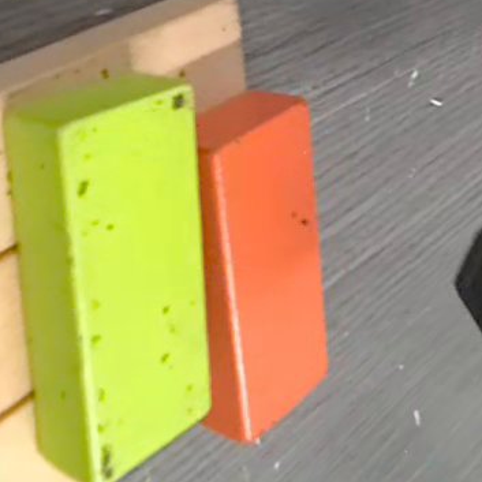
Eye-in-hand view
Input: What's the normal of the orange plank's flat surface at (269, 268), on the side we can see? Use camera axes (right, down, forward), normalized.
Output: (0.79, 0.18, -0.59)
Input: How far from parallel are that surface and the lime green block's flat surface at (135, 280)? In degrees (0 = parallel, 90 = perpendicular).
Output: 4°
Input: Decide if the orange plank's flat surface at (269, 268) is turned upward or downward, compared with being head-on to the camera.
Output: downward
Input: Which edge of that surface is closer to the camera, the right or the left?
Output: the left edge
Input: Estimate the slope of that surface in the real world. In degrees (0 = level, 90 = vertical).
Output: 2°
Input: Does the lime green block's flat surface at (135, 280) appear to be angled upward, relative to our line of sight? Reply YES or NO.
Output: NO
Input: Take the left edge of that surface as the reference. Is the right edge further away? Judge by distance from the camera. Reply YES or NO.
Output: YES
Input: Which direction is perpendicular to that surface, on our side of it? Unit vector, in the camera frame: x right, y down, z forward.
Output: (0.74, 0.20, -0.64)
